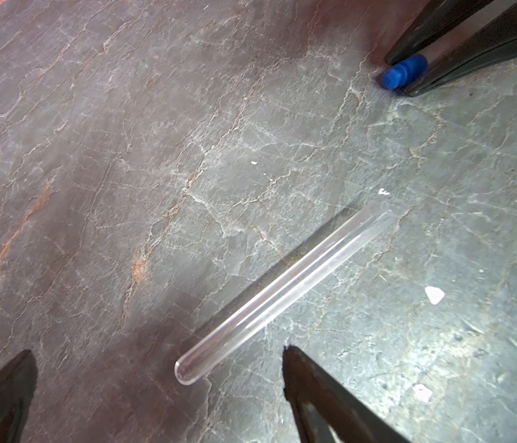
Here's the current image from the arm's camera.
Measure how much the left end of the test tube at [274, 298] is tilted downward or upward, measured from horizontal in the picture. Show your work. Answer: Ends: left [177, 378]; right [386, 206]
Result: 39 deg down.
